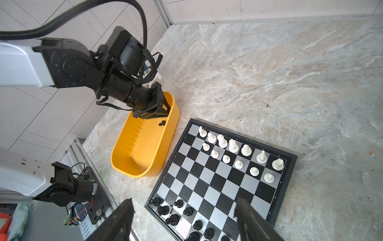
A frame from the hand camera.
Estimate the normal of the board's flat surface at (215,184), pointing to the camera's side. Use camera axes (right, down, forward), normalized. x=-0.37, y=-0.47, z=-0.80
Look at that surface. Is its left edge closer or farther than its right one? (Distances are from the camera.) farther
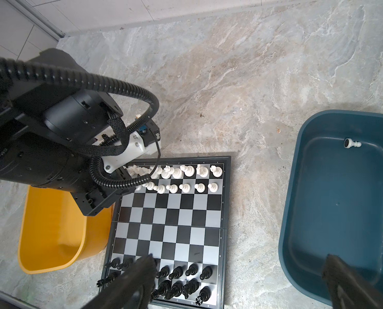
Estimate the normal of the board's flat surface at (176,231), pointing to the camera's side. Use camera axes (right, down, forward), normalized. x=-0.46, y=-0.30, z=-0.83
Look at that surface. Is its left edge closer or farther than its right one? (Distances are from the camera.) farther
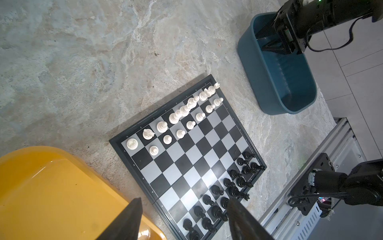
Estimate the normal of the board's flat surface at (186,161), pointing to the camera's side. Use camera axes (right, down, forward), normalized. x=0.37, y=-0.20, z=-0.90
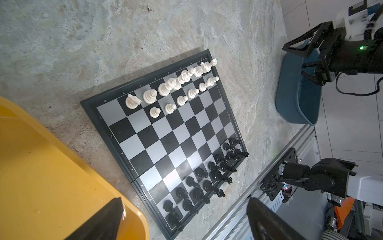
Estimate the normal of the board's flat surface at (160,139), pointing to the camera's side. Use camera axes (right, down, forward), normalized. x=0.53, y=-0.07, z=-0.85
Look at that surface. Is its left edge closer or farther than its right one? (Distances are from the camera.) closer
